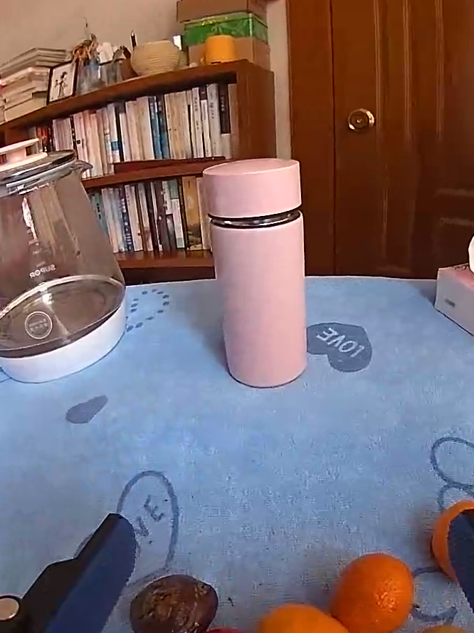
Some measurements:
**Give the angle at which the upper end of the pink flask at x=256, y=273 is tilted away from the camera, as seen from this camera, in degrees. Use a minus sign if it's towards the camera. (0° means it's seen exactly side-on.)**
-23

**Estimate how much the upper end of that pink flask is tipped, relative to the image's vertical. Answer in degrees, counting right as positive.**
-7

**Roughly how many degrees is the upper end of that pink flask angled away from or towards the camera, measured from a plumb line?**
away from the camera by 1 degree

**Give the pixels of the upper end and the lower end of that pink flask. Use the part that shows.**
x=243, y=159 and x=271, y=387

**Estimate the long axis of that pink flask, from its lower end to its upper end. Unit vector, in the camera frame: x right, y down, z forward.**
[-0.15, -0.88, -0.45]

